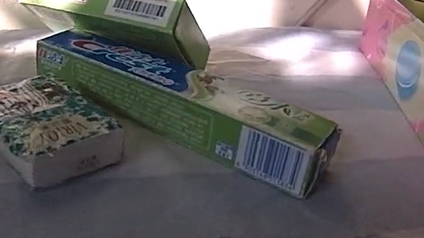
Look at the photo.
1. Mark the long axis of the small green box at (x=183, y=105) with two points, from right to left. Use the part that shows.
(x=327, y=169) and (x=37, y=44)
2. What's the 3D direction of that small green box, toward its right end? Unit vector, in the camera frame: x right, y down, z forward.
(0.85, 0.37, -0.39)
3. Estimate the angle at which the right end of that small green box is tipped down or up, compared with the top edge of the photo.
down by 23 degrees
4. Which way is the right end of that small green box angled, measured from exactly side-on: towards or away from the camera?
towards
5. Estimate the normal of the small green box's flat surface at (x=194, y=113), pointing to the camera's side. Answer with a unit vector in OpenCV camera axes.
(-0.50, 0.33, -0.80)
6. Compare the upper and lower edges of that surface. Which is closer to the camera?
upper
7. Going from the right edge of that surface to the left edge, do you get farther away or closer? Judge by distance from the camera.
farther away
